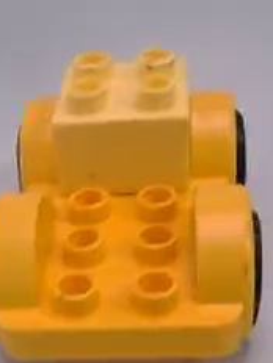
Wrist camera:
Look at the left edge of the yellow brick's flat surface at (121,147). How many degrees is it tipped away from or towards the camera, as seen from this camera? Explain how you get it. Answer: Normal (right, down, forward): [-0.05, 0.26, -0.96]
Result: 4° away from the camera
